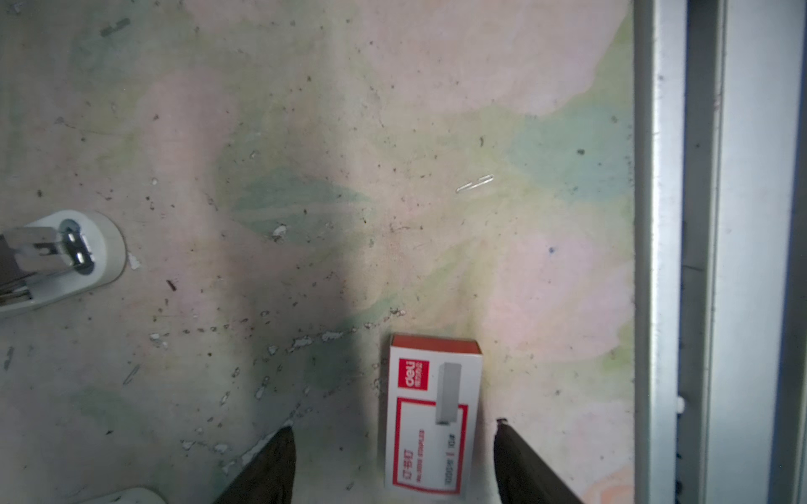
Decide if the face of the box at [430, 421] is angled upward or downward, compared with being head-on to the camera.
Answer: down
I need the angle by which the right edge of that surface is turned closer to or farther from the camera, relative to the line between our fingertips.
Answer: closer by 6 deg
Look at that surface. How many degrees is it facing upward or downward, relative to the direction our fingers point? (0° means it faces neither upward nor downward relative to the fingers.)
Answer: up by 16 deg
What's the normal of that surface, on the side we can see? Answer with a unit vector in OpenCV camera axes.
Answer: (-0.05, 0.11, -0.99)
